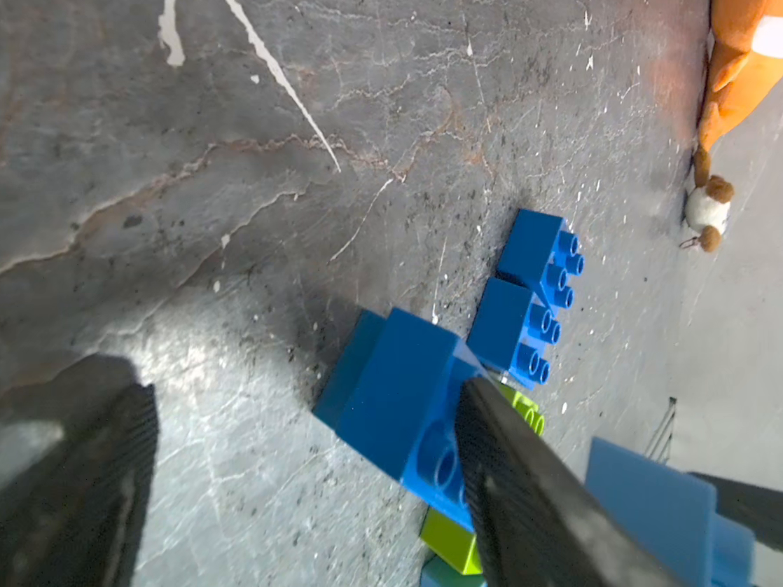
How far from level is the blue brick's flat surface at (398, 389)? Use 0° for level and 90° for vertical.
85 deg
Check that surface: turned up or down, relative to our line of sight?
Up
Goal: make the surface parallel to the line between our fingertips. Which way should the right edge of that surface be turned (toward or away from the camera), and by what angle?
Turn it away from the camera by 28 deg
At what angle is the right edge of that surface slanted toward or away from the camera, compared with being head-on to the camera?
Toward the camera by 19 deg
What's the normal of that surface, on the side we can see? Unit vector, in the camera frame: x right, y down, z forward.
[-0.33, -0.39, -0.86]
